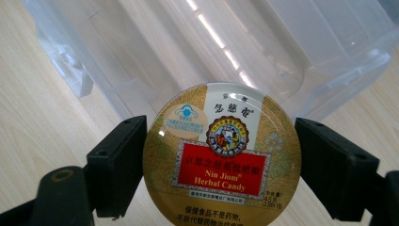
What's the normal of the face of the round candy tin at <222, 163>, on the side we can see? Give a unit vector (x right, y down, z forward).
x=-0.01, y=0.03, z=-1.00
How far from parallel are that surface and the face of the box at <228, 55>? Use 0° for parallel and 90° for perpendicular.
3 degrees
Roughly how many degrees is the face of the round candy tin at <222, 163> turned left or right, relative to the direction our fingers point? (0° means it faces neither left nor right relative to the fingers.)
1 degree left
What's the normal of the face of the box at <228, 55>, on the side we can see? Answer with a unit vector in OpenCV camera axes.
x=0.03, y=-0.01, z=-1.00
